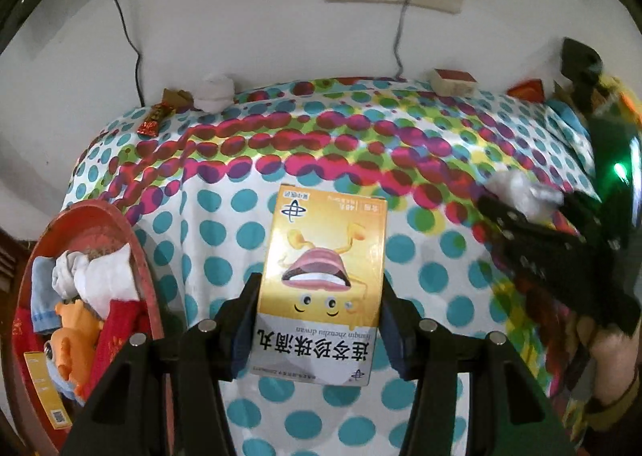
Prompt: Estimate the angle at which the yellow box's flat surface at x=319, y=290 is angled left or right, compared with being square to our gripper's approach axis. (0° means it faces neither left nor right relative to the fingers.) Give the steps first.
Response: Normal (right, down, forward): (0.00, -0.28, -0.96)
Fingers: (-0.03, -0.33, 0.94)
Result: left by 2°

